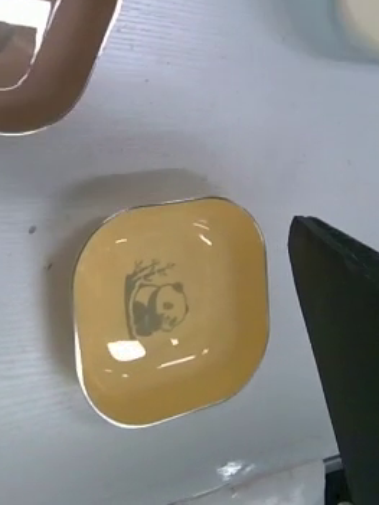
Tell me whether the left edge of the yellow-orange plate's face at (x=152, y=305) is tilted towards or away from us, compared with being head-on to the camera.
towards
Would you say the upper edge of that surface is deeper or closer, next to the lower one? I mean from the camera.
closer
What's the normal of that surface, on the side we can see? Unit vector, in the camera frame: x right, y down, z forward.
(0.50, 0.17, -0.85)
